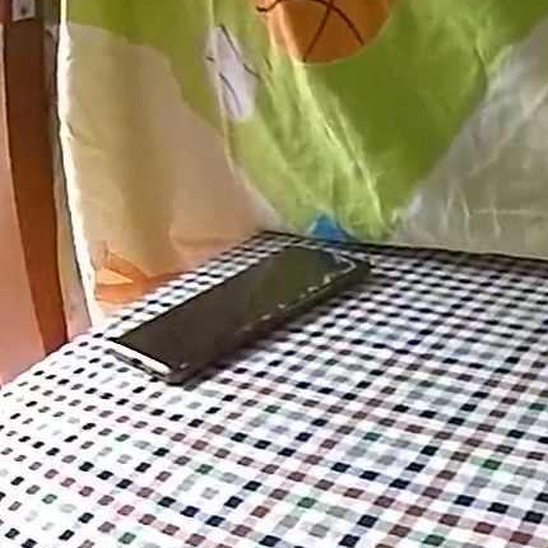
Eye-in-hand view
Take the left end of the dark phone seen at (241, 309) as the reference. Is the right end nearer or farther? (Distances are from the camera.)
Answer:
Farther.
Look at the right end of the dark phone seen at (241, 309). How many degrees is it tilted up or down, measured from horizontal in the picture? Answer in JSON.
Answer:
{"direction": "up", "degrees": 28}
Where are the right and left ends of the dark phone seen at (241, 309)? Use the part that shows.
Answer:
(363, 247) and (123, 376)
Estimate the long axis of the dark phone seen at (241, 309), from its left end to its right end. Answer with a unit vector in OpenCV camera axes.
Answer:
(0.75, -0.33, 0.58)
